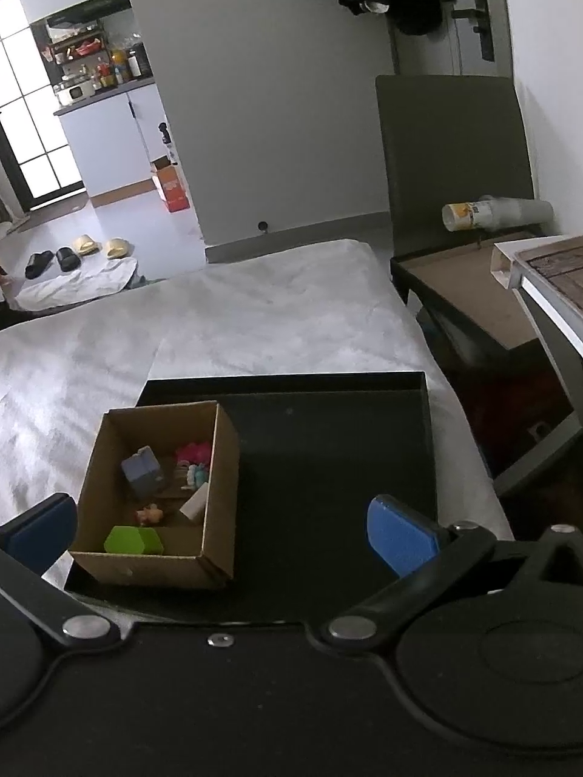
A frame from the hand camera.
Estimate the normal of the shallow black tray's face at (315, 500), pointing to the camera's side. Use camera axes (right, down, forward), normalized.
x=-0.14, y=-0.67, z=-0.73

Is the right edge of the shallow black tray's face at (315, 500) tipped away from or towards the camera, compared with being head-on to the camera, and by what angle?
6 deg towards.

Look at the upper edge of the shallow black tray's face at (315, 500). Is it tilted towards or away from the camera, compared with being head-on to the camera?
Away.

